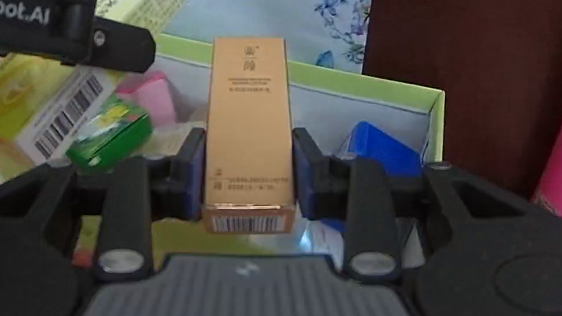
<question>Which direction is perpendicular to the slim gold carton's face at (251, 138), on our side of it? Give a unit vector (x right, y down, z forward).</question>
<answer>x=0.03, y=-0.53, z=-0.85</answer>
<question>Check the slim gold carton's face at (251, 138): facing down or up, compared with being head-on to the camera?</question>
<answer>up</answer>
